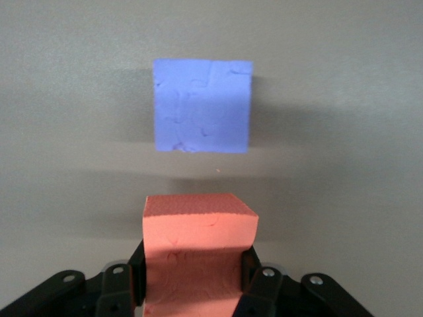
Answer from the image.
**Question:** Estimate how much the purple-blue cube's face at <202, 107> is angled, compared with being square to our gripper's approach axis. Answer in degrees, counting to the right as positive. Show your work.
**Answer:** Normal (right, down, forward): x=0.04, y=0.22, z=-0.98
Fingers: x=0.01, y=-0.08, z=1.00
Result: 3

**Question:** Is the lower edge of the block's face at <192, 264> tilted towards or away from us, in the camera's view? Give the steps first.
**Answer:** Normal (right, down, forward): x=0.18, y=0.15, z=-0.97
Result: away from us

